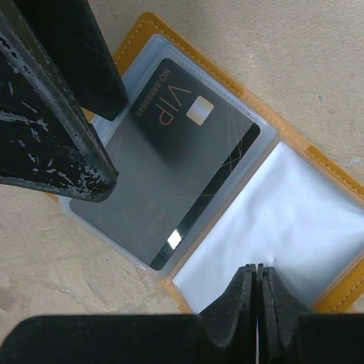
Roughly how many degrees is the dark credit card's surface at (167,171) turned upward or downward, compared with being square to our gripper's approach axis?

35° up.

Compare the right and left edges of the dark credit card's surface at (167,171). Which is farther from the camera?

Left.

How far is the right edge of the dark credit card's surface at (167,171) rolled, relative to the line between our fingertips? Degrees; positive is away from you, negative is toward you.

-5

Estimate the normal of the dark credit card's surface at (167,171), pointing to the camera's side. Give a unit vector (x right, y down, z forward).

x=-0.30, y=0.09, z=-0.95

